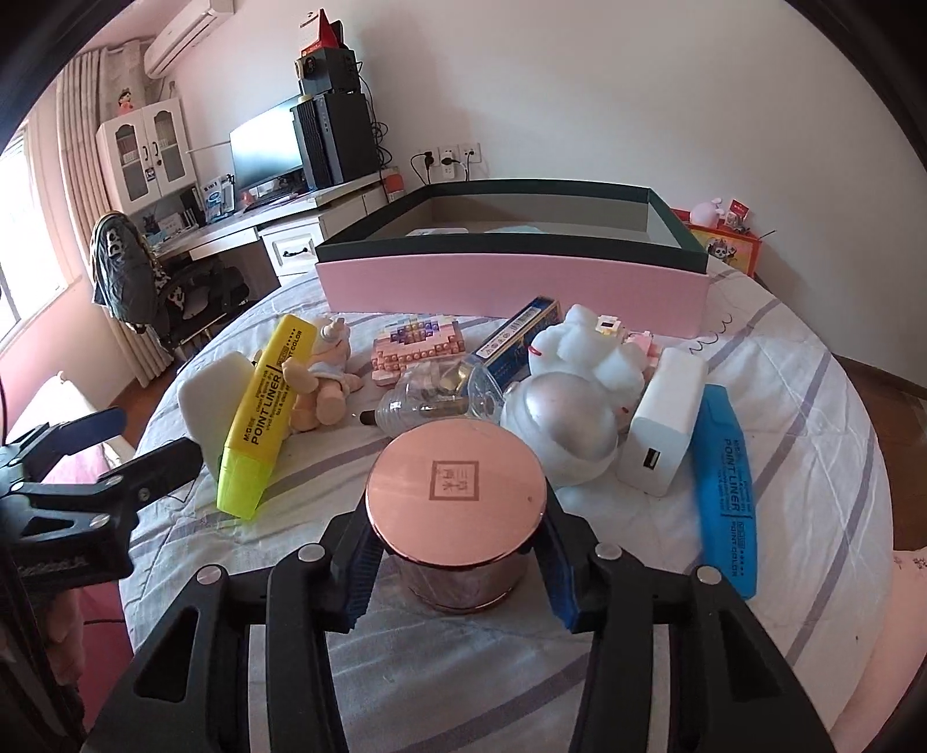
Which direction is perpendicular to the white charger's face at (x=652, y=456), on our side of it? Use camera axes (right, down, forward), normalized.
[-0.59, 0.49, -0.64]
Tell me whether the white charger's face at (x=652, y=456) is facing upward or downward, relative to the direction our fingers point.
Downward
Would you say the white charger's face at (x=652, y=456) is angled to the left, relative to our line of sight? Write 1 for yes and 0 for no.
1
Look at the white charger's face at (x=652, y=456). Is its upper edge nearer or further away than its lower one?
Nearer
